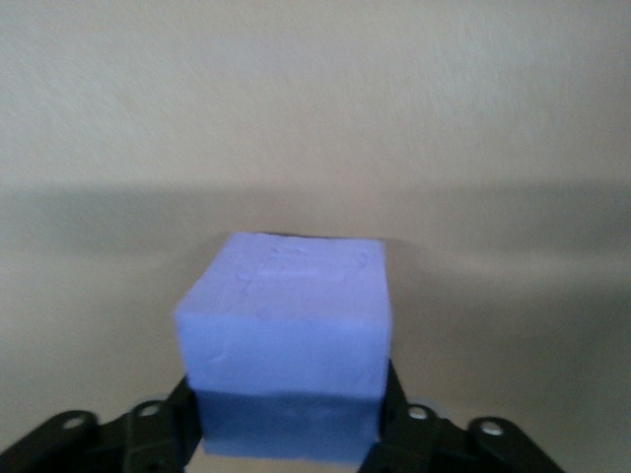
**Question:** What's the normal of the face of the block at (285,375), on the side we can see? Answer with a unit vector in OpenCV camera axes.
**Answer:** [-0.05, 0.37, -0.93]

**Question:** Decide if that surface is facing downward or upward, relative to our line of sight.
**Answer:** Down

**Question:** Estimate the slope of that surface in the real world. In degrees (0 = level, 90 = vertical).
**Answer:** 9 deg

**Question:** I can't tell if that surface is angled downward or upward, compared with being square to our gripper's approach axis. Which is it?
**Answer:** Down

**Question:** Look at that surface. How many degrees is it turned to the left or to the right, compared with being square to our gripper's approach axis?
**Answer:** Left by 3 deg

